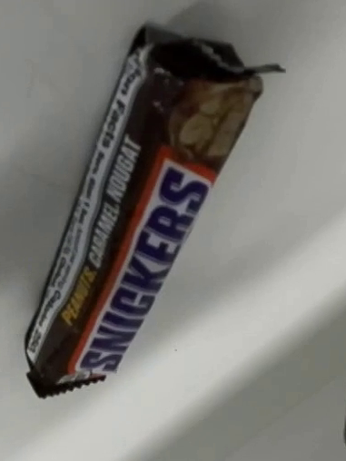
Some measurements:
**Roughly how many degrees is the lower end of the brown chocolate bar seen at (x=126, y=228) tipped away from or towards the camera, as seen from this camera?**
away from the camera by 31 degrees

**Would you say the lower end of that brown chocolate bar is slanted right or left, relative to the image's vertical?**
left

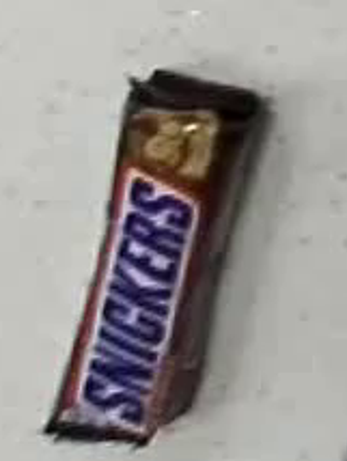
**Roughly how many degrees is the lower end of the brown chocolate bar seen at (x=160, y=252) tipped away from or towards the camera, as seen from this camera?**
away from the camera by 26 degrees

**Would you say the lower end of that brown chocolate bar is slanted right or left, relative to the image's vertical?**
left

